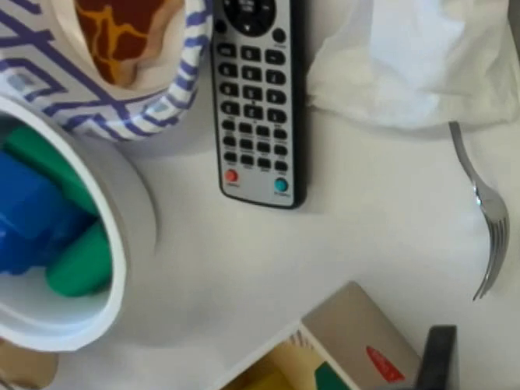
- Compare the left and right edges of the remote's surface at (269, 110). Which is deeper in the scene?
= the left edge
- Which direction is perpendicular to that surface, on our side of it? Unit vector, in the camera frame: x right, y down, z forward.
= x=-0.56, y=0.24, z=-0.79
